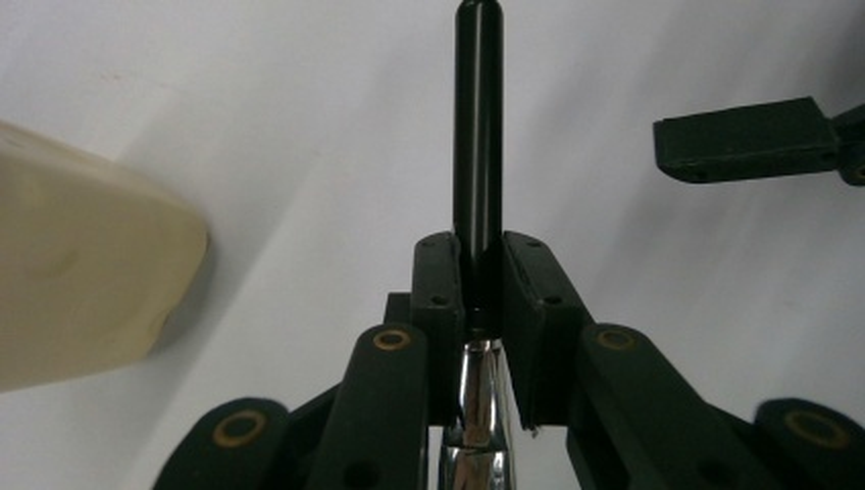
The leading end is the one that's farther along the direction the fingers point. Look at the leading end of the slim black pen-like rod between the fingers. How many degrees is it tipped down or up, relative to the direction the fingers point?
74° up
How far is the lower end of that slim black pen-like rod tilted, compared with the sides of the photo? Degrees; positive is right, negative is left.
0
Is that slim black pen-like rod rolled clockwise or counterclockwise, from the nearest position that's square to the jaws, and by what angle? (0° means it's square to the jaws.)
0°
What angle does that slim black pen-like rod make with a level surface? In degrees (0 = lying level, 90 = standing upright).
8°
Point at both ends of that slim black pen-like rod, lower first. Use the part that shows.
column 479, row 307 and column 479, row 0
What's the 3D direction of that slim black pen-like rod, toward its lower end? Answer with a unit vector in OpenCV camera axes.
(0.00, 1.00, 0.03)
